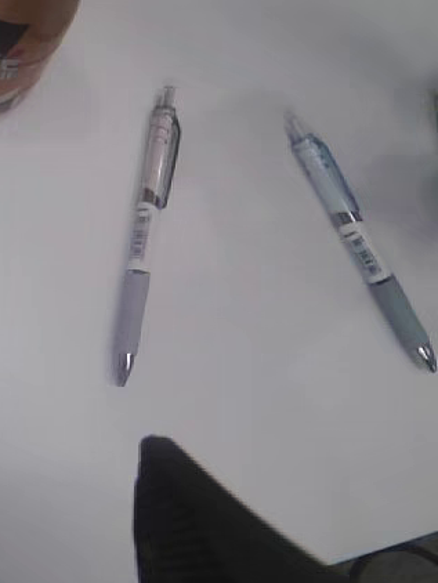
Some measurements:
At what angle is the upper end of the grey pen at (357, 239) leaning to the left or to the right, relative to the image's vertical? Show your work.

Ends: upper (288, 112); lower (431, 373)
Result: To the left by 29 deg

